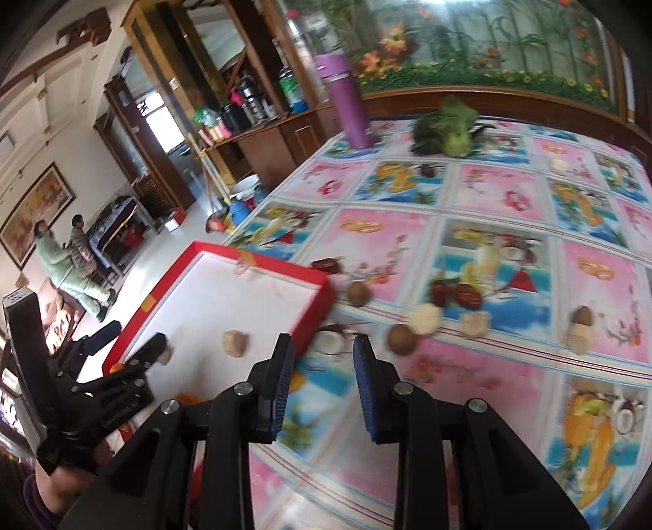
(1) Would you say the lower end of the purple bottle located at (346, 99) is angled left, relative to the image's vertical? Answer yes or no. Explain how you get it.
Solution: Ends: lower (365, 148); upper (325, 52)
Result: No.
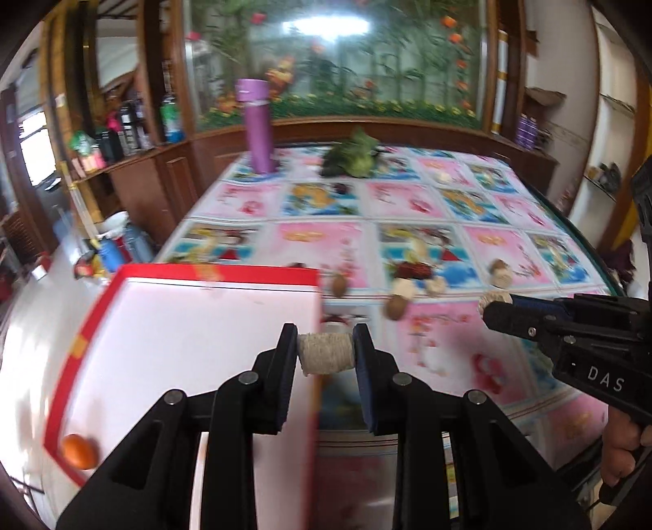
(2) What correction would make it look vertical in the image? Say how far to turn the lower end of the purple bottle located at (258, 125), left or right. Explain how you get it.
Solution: Ends: lower (265, 173); upper (252, 76)
Result: Turn it 8 degrees left.
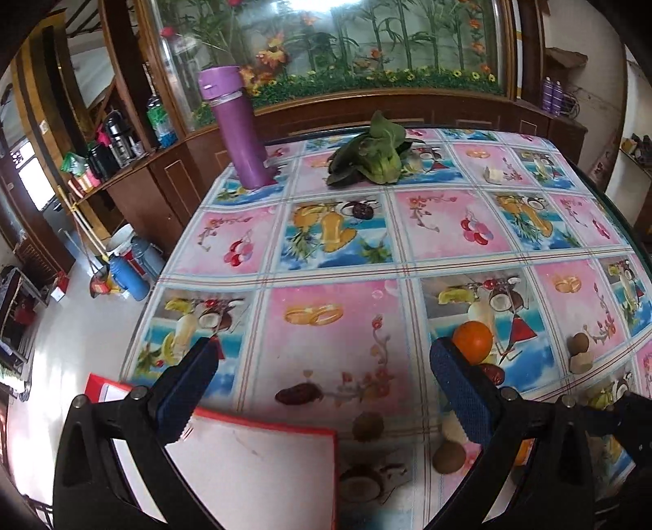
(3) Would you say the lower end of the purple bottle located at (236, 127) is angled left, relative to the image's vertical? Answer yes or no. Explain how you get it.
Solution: Ends: lower (258, 190); upper (217, 64)
Result: No.
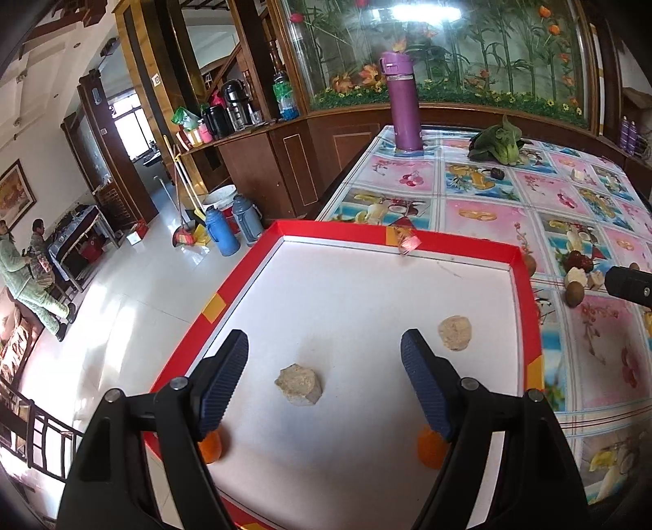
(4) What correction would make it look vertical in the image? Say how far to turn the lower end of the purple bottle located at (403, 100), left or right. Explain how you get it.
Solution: Ends: lower (408, 151); upper (395, 51)
Result: Turn it 8 degrees left.
